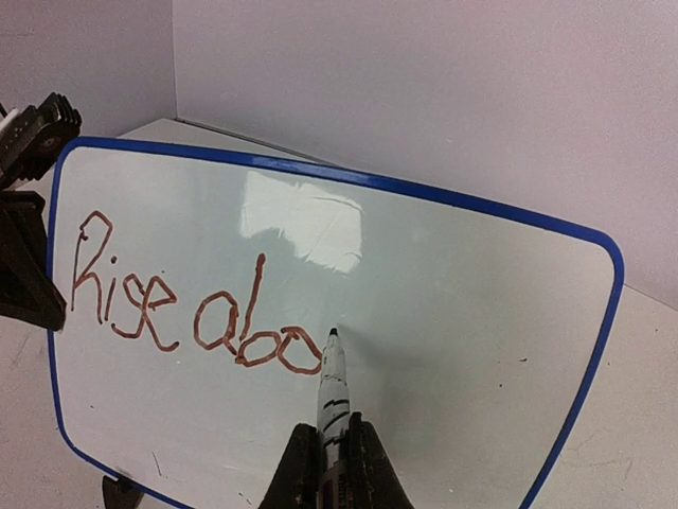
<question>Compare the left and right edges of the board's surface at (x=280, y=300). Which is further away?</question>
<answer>The left edge.</answer>
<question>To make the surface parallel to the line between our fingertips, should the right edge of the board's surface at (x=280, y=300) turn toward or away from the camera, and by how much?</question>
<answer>Turn it 8° away from the camera.</answer>
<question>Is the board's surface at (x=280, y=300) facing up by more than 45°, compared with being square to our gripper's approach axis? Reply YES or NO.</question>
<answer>NO</answer>
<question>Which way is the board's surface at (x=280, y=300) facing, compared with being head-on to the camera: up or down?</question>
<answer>Down.</answer>
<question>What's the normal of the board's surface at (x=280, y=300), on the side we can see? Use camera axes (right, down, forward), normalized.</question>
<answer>x=-0.12, y=0.11, z=-0.99</answer>
